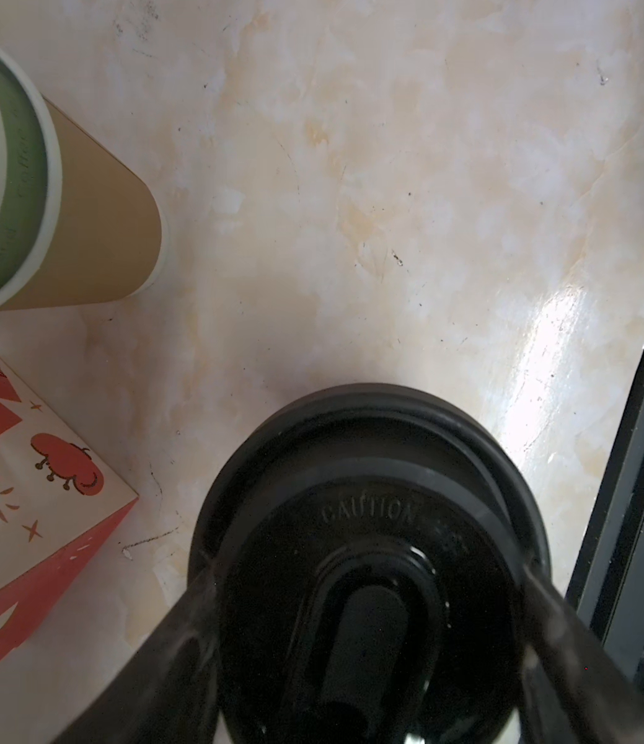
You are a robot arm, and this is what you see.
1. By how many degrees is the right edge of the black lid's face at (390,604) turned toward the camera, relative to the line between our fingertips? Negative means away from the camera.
1
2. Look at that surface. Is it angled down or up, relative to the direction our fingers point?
up
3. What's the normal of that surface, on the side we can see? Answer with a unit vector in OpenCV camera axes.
[-0.10, 0.01, -1.00]
